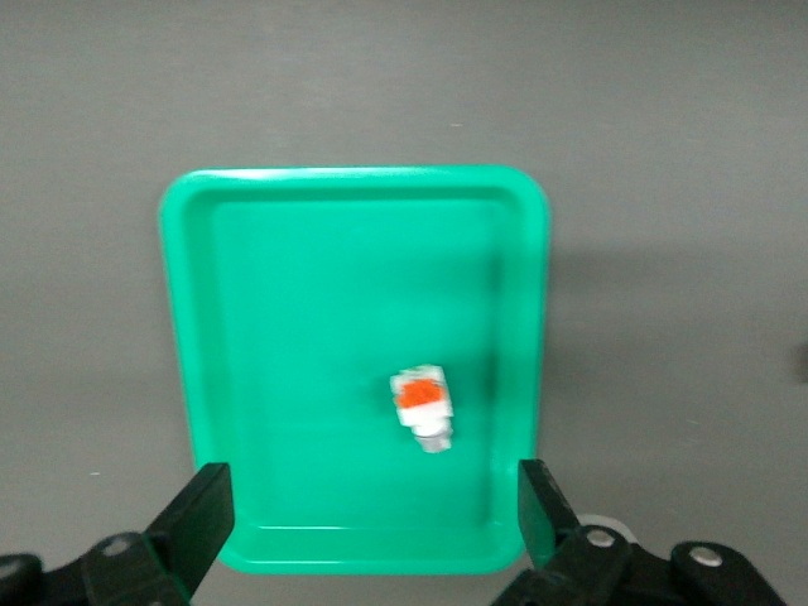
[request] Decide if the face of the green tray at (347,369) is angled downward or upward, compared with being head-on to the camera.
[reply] Downward.
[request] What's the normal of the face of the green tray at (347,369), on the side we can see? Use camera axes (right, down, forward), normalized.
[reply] [-0.01, 0.27, -0.96]
